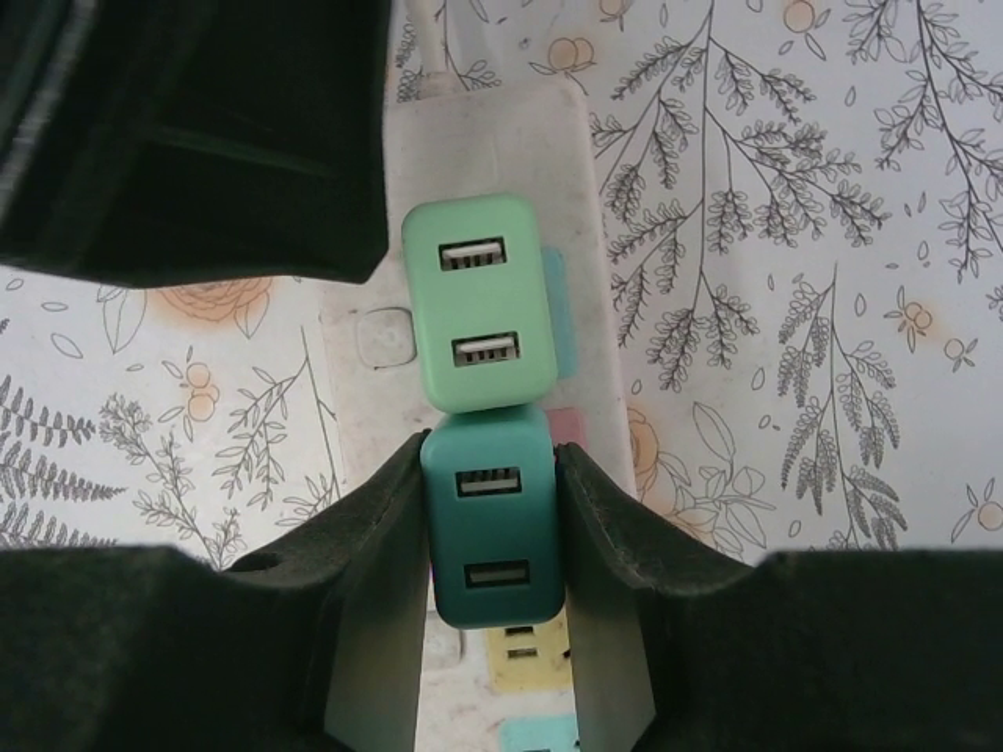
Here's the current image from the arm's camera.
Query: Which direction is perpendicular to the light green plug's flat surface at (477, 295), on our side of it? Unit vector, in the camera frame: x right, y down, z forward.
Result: x=0.02, y=0.02, z=-1.00
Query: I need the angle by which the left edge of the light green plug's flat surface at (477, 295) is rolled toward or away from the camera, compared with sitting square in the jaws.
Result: 2 deg toward
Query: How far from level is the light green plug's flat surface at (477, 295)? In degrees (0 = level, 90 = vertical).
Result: 6 deg
